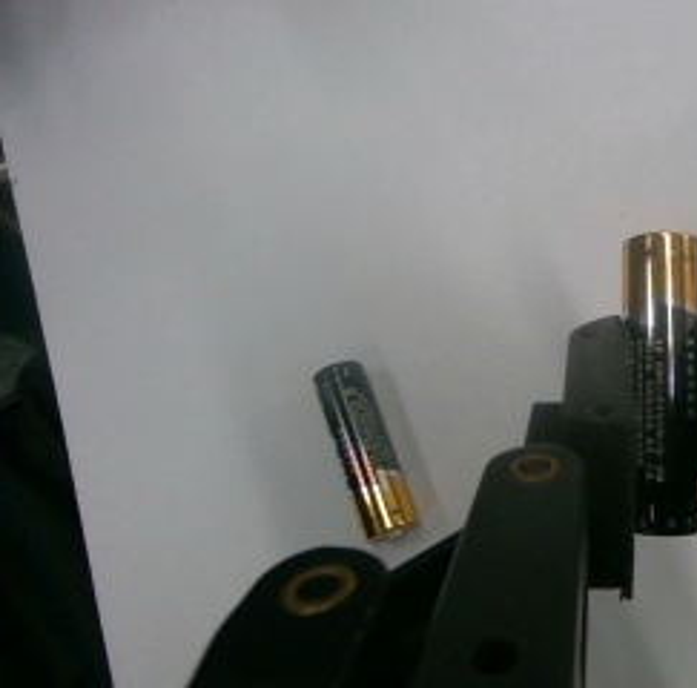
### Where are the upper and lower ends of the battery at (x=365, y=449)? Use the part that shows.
(x=335, y=364) and (x=396, y=535)

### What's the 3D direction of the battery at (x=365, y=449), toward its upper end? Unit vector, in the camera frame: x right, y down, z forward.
[-0.30, -0.91, 0.30]

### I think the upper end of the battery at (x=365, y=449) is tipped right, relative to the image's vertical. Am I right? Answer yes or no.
No.

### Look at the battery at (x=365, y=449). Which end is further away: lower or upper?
The upper end.

